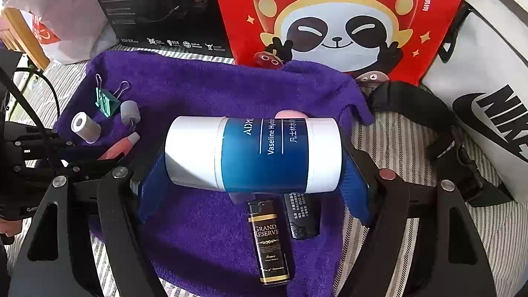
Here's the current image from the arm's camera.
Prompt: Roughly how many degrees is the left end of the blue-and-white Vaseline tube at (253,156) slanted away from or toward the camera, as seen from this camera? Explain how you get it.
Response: Ends: left (164,152); right (341,151)
Axis, right to left (right, down, forward): (-1.00, 0.01, 0.01)
Result: 3 degrees away from the camera

